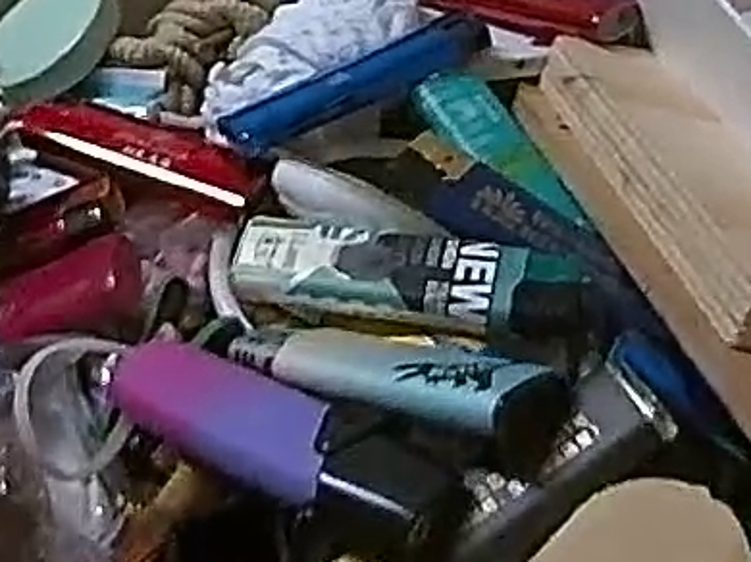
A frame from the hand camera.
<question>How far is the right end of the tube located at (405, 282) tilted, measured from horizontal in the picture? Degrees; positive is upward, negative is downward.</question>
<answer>-7</answer>
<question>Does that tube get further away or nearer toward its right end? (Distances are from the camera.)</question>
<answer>Nearer</answer>
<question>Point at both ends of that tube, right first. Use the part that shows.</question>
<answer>(597, 302) and (214, 257)</answer>
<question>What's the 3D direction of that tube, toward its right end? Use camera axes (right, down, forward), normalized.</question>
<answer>x=0.98, y=0.12, z=-0.18</answer>
